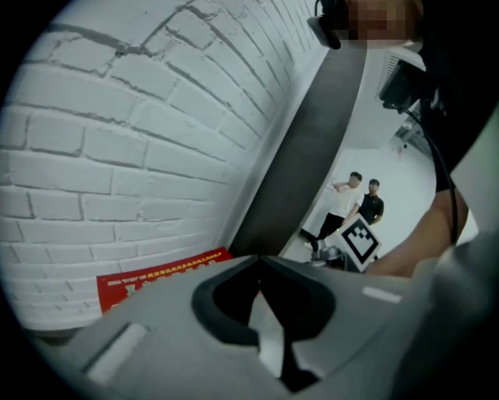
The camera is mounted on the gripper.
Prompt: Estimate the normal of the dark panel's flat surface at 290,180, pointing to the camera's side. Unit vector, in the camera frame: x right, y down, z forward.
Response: x=-0.54, y=-0.05, z=-0.84

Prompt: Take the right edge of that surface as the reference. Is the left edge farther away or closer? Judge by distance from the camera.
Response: farther away

